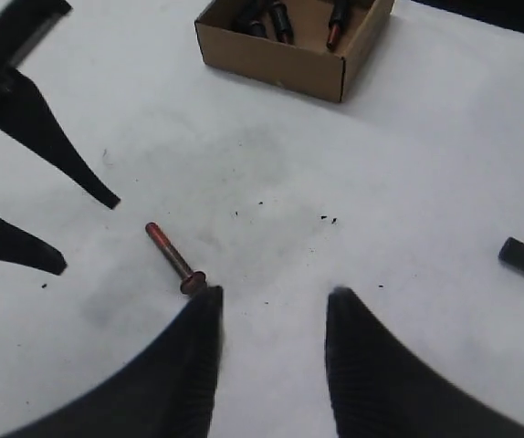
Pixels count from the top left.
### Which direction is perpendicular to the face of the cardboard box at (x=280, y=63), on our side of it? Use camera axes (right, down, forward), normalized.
(-0.44, 0.79, -0.43)

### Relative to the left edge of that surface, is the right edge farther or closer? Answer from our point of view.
closer

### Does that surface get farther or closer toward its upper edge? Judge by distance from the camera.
closer

